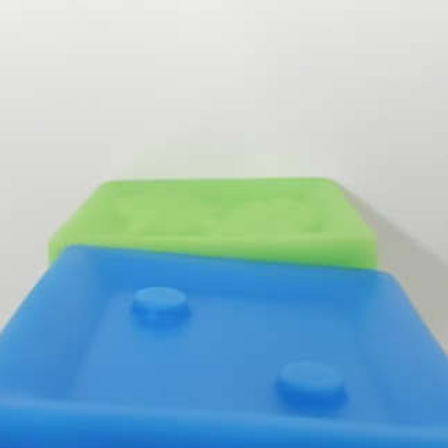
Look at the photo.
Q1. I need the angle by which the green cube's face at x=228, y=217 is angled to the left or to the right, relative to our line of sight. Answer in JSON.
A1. {"direction": "none", "degrees": 0}

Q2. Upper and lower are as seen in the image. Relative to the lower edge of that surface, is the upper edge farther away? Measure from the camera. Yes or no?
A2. yes

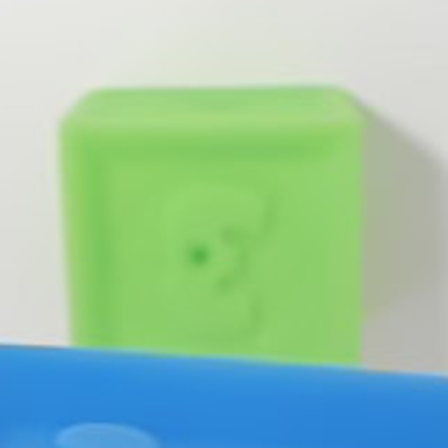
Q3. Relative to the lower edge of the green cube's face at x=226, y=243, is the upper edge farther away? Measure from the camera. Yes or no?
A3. no

